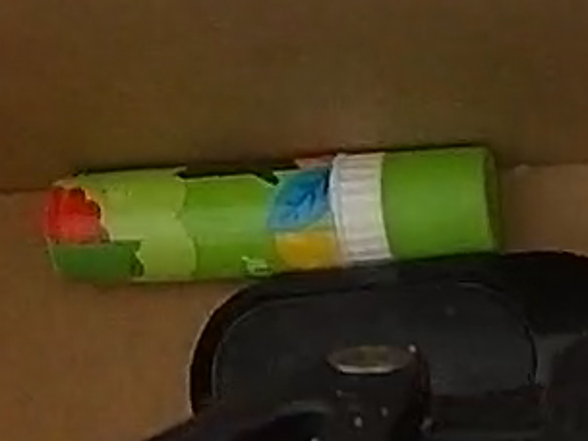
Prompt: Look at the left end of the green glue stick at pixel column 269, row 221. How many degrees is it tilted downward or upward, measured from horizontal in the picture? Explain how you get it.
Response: Ends: left column 43, row 237; right column 497, row 201
Result: down by 5 degrees

